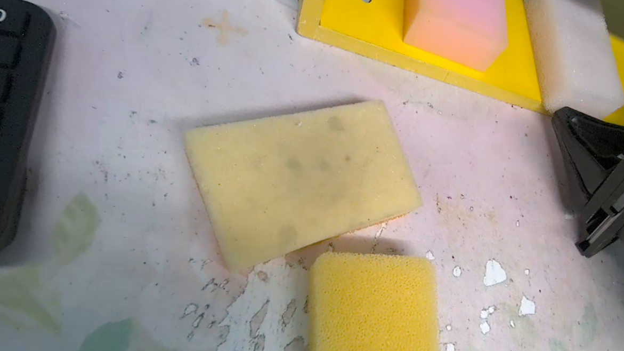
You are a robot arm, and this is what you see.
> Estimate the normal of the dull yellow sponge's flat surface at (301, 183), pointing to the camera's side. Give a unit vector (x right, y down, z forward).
(0.18, -0.37, -0.91)
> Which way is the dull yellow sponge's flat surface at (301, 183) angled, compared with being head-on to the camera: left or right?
Right.
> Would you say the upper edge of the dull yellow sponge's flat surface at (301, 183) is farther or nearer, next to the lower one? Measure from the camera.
Farther.
